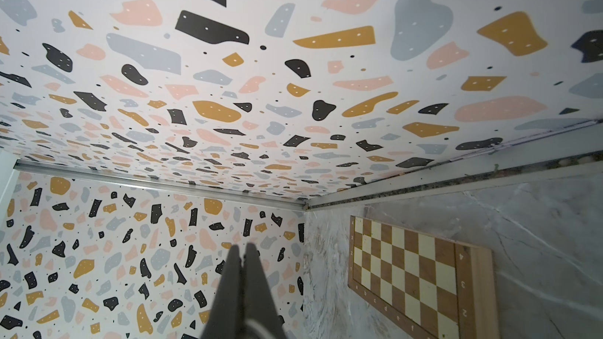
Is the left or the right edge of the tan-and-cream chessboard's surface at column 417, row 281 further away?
left
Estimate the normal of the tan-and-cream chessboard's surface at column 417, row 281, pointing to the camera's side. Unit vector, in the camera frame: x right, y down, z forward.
(-0.94, -0.12, -0.33)
